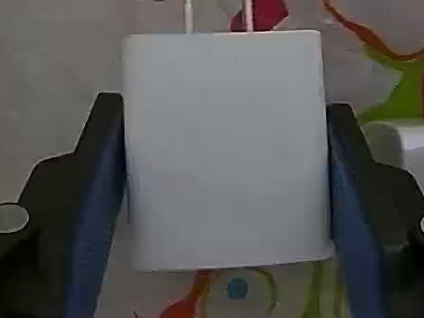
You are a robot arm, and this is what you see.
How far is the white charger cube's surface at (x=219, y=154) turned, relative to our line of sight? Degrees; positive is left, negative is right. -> -1
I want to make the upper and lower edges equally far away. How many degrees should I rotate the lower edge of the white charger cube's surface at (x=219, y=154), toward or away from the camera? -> turn it 3° toward the camera
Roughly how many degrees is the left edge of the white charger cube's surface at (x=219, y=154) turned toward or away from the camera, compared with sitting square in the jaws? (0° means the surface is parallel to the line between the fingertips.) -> 1° toward
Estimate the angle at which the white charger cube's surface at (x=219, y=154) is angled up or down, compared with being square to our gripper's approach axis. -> 31° up
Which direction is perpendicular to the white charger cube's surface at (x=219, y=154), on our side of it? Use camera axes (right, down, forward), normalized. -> x=0.01, y=0.06, z=-1.00
